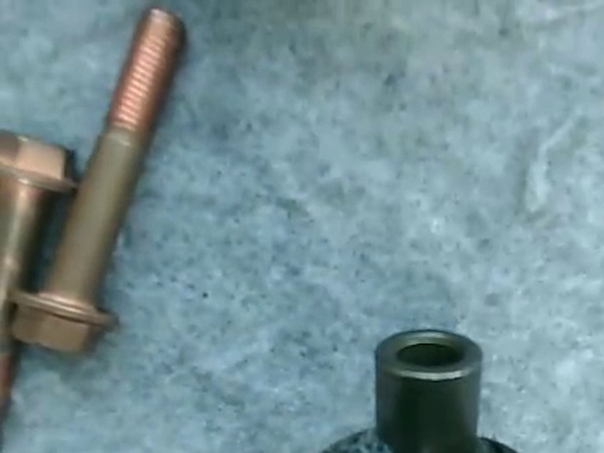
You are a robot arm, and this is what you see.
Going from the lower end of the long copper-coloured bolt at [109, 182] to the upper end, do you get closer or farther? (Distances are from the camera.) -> farther
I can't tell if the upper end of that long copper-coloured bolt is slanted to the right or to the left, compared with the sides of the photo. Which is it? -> to the right
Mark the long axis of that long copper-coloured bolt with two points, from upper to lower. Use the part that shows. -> [168, 12] and [52, 349]
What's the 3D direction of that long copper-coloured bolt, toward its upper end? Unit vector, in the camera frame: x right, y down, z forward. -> x=0.30, y=-0.94, z=0.19
